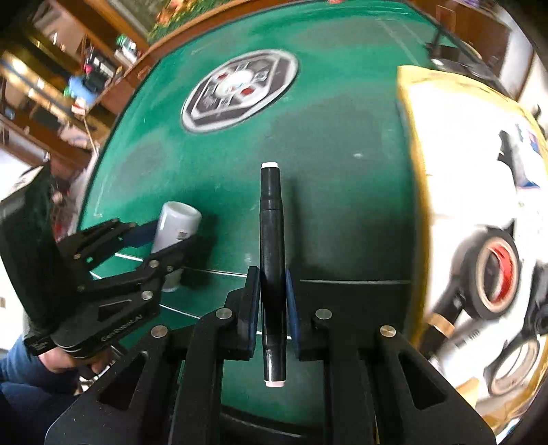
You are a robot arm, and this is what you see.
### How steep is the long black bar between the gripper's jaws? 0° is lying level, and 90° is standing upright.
0 degrees

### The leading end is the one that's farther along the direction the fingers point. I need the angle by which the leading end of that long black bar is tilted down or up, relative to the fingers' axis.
up by 58 degrees

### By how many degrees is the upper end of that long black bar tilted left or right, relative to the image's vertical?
left by 1 degree

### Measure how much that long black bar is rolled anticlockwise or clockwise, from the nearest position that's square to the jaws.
anticlockwise by 1 degree

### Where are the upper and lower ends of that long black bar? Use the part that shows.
(270, 162) and (274, 386)

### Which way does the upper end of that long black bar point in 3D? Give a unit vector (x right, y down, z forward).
x=-0.02, y=-0.95, z=0.30

